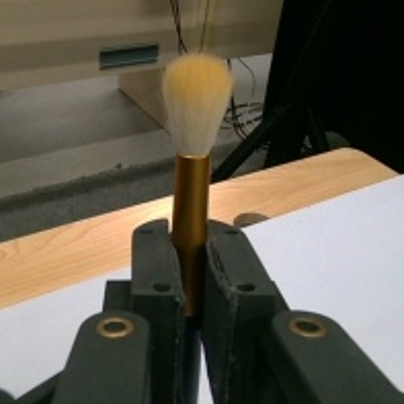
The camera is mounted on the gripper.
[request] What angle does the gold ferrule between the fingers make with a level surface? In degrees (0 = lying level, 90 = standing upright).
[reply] 63°
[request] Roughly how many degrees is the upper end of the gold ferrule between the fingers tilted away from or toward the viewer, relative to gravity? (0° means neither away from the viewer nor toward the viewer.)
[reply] 26° away from the viewer
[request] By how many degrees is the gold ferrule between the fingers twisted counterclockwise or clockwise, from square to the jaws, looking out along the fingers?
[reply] 3° counterclockwise
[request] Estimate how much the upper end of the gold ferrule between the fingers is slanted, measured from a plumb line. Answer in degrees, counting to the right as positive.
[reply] -8
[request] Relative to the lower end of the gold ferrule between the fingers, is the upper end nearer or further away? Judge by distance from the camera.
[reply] Nearer
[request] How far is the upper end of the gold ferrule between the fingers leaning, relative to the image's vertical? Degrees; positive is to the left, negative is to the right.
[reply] 1
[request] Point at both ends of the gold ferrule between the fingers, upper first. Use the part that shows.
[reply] (190,154) and (193,314)
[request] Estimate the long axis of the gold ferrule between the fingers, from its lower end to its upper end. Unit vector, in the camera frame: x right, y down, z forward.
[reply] [-0.02, -0.99, -0.14]
